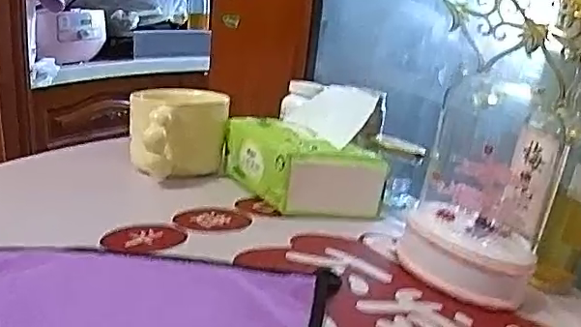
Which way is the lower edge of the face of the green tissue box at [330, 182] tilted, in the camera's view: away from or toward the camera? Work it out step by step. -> Normal (right, down, forward): [0.43, 0.23, -0.87]
Result: away from the camera
